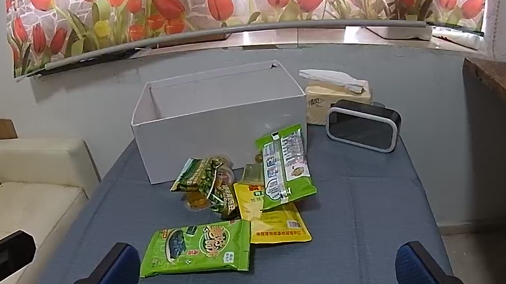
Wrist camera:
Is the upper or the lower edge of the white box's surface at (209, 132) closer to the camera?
upper
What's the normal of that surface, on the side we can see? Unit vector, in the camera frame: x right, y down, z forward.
(0.17, 0.51, -0.84)
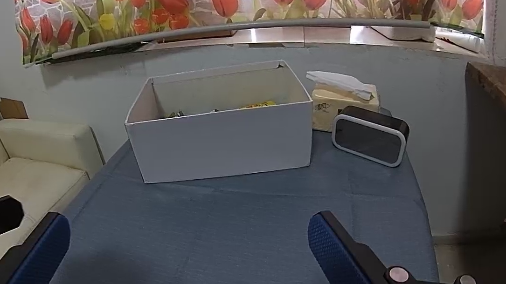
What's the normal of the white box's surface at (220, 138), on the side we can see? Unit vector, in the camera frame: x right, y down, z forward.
(0.12, 0.55, -0.83)
